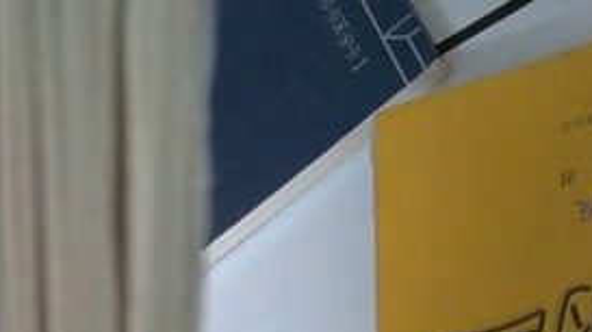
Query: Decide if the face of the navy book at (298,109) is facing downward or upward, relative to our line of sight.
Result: Up.
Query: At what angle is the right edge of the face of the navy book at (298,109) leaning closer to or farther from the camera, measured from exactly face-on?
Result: Closer by 34 degrees.
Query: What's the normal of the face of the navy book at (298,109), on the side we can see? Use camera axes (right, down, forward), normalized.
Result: [-0.51, -0.37, -0.78]
